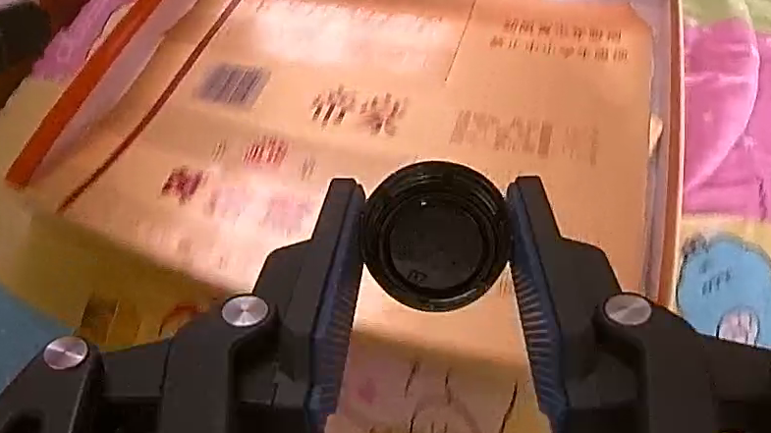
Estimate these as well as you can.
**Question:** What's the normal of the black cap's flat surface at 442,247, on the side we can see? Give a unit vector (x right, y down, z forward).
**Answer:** (-0.20, 0.10, -0.97)

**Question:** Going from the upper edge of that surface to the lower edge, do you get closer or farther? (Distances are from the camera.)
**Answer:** Farther

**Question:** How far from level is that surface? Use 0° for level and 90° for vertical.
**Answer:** 35 degrees

